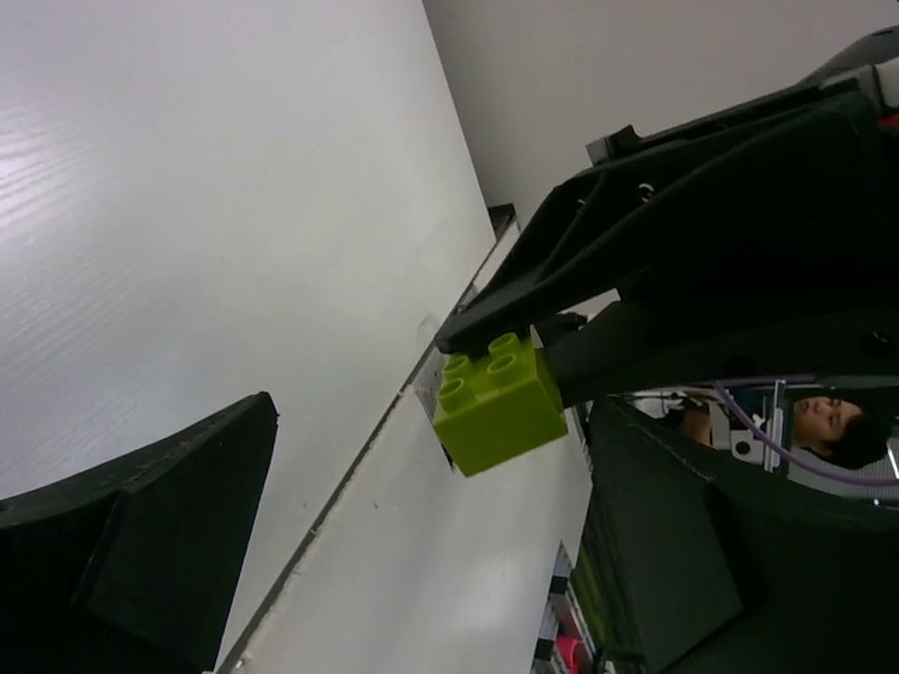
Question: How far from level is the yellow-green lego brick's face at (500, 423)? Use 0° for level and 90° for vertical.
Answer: 71°

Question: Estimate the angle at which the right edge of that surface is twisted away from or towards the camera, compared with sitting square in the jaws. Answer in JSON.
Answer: {"direction": "towards", "degrees": 4}

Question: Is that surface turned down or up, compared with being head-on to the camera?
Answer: down

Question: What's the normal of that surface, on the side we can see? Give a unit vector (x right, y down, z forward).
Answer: [-0.07, 0.40, -0.91]

